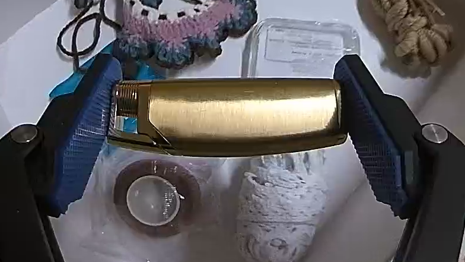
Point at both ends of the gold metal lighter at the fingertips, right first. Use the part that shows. (x=347, y=114) and (x=107, y=114)
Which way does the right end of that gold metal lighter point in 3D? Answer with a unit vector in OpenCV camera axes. (1.00, 0.00, 0.03)
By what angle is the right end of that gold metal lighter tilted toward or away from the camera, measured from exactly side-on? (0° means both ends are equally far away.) Away by 1 degree
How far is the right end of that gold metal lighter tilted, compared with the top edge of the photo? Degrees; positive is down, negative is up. 0
